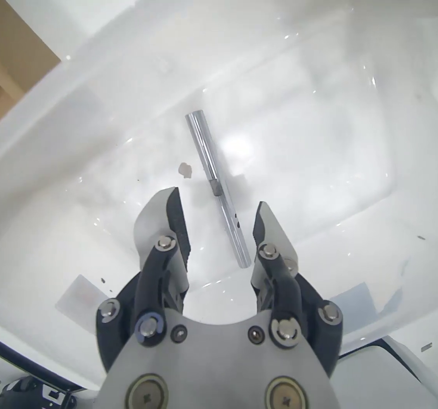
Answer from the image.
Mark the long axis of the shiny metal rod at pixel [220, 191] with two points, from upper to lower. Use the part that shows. [192, 112] and [247, 267]
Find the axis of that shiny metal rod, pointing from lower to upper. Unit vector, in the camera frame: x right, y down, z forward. [-0.31, -0.86, -0.40]
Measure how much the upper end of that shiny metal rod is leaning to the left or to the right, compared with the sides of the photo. 19 deg left
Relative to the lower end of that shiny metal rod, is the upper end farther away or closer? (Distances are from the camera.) Closer
